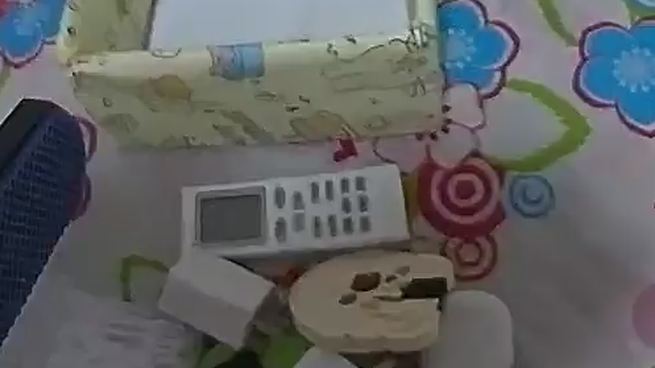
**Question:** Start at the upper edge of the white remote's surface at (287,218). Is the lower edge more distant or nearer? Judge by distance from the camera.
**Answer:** nearer

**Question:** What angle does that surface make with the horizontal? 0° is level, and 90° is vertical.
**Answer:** 1 deg

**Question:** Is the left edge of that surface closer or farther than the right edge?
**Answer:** farther

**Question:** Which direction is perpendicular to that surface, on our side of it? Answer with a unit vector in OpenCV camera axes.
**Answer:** [-0.18, -0.42, -0.89]

